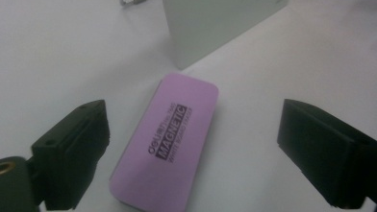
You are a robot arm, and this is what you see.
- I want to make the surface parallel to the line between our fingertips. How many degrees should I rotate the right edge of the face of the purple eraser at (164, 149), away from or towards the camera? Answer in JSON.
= {"turn": "towards", "degrees": 3}
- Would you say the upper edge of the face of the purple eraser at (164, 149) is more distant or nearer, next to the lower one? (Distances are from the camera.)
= more distant
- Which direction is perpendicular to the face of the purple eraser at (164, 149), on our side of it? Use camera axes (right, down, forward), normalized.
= x=0.12, y=-0.53, z=-0.84
